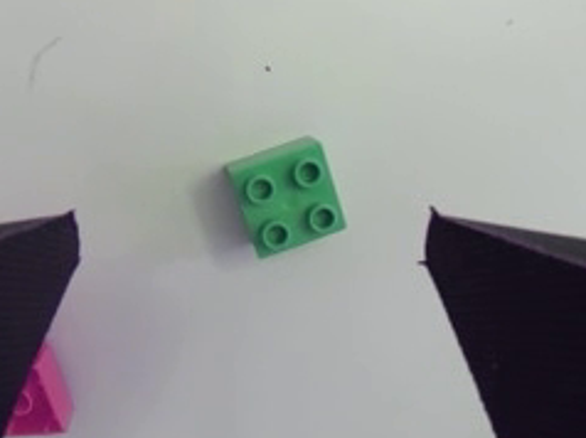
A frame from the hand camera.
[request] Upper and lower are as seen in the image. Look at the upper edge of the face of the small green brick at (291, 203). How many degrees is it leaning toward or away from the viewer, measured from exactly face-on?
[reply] toward by 12°
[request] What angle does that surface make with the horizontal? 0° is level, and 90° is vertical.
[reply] 1°
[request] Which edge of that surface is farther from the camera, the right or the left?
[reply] right
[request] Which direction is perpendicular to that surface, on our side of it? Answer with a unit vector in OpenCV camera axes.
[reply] (0.17, 0.23, -0.96)
